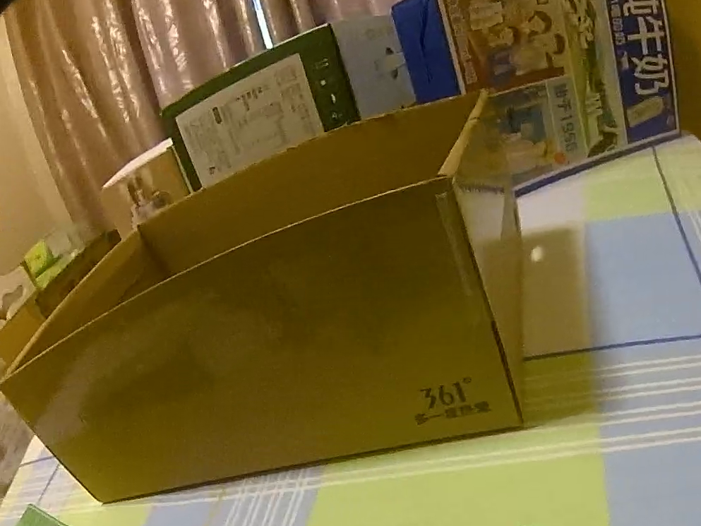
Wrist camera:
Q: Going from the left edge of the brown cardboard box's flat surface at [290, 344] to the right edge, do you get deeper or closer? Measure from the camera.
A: closer
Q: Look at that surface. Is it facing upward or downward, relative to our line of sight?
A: down
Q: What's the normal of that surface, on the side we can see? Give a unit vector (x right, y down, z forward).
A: [-0.22, 0.48, -0.85]
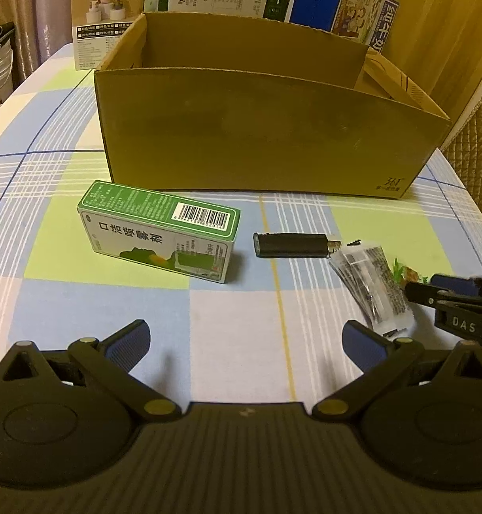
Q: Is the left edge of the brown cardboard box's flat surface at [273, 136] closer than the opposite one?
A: yes
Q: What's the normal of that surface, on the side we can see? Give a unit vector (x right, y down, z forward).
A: [0.12, 0.86, -0.49]
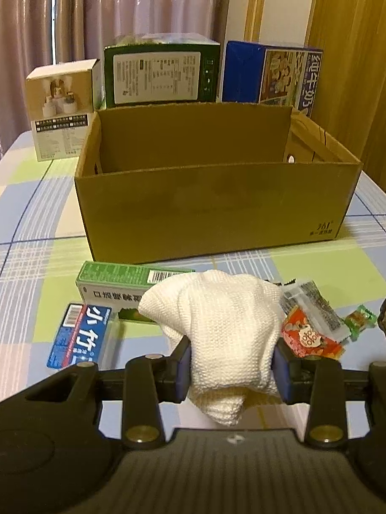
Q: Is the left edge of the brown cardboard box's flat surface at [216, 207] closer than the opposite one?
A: yes
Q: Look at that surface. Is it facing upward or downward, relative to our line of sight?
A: down
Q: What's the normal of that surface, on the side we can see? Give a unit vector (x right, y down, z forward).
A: [0.20, 0.70, -0.68]
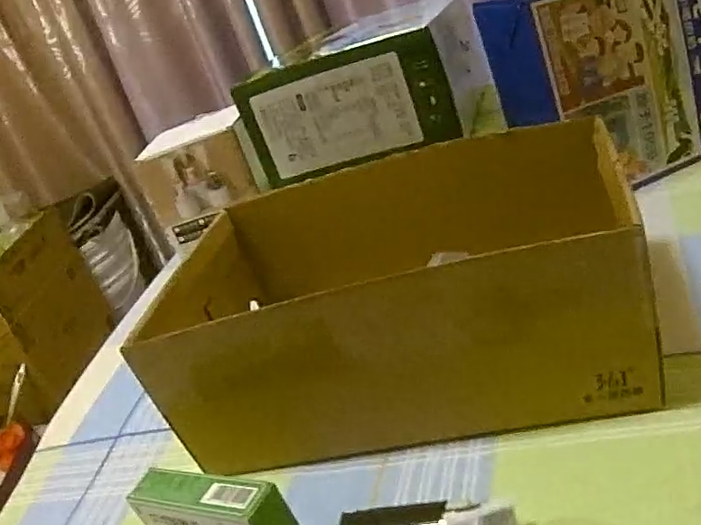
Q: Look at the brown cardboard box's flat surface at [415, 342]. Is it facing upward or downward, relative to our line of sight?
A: down
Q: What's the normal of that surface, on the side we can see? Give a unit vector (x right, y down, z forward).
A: [-0.18, 0.49, -0.85]
